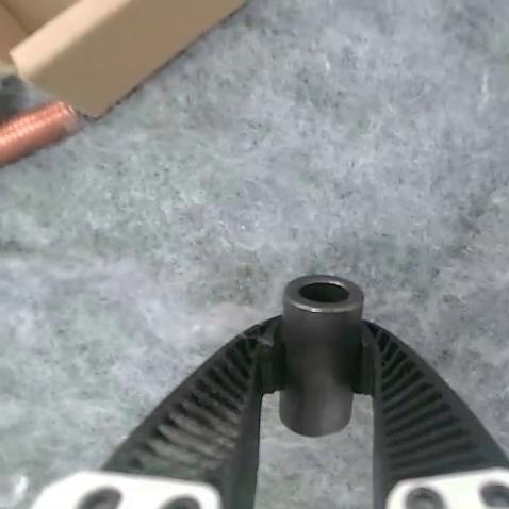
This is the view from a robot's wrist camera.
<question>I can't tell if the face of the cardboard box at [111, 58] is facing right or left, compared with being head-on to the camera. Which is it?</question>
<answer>Right.</answer>
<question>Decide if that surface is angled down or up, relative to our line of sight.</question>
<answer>Down.</answer>
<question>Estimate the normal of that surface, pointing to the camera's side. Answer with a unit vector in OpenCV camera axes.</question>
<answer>(0.64, 0.77, 0.03)</answer>
